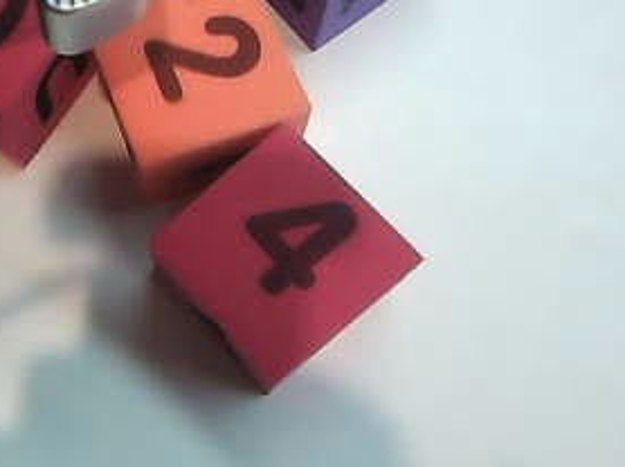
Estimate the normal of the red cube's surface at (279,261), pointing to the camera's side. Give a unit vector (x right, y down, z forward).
(0.11, -0.20, -0.97)
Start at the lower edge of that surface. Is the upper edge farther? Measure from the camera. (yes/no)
yes
